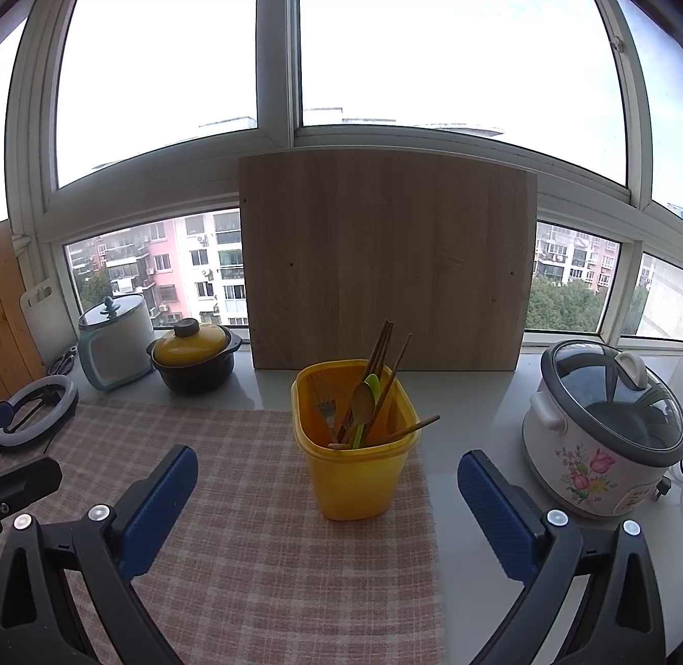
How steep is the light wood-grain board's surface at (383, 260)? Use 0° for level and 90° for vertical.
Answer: 83°.
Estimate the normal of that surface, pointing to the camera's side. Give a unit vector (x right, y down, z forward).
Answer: [-0.02, 0.35, -0.94]
